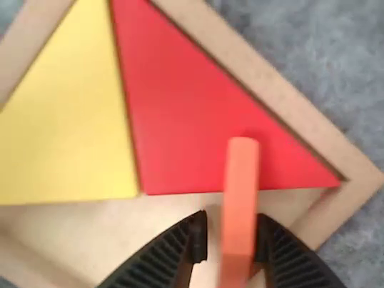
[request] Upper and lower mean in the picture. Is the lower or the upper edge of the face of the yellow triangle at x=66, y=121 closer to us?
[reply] The upper edge.
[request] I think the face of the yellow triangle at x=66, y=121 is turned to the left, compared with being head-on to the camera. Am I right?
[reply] Yes.
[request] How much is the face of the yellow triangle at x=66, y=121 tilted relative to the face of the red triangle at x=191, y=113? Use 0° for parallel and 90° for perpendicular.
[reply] 1°.
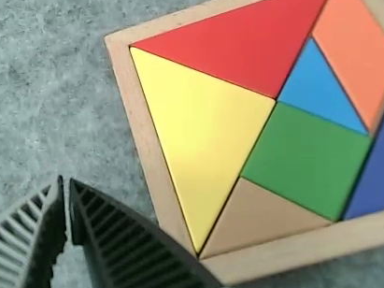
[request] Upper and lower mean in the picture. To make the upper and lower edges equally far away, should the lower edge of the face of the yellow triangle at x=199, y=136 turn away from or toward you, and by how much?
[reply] Turn it away from me by 22°.
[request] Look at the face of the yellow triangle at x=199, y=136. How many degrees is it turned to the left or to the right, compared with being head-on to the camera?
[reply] To the left by 2°.
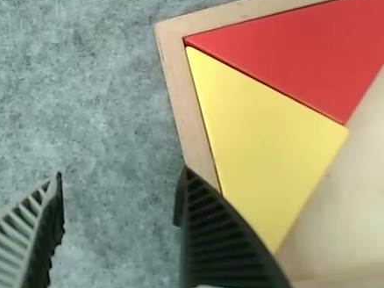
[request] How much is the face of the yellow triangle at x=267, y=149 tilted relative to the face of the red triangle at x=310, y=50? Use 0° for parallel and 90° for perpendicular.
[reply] 3°.
